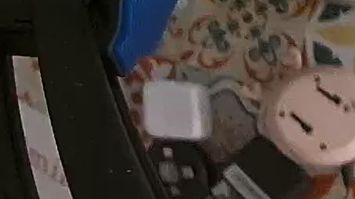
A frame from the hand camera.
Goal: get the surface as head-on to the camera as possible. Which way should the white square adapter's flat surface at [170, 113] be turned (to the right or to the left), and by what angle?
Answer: Turn it right by 26°.
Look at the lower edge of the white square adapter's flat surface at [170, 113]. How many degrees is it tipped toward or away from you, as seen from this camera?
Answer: 0°.
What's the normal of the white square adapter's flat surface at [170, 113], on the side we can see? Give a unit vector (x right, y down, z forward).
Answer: [-0.42, -0.02, -0.91]
